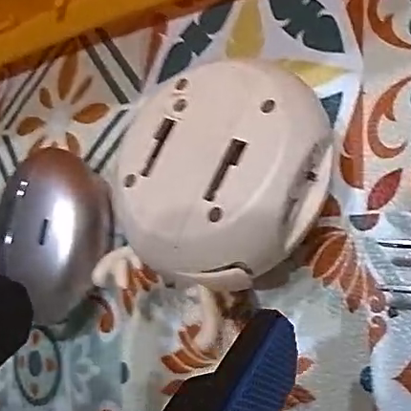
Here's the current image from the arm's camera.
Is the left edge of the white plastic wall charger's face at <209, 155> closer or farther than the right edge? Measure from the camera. farther
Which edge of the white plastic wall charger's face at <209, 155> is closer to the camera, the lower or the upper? lower
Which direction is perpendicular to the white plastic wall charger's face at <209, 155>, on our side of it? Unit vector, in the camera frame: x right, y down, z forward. (-0.46, -0.36, -0.81)
